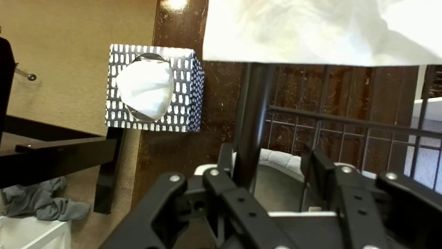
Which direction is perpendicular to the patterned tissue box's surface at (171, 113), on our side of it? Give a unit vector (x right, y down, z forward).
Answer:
x=-0.04, y=0.03, z=-1.00
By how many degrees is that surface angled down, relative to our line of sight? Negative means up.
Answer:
0
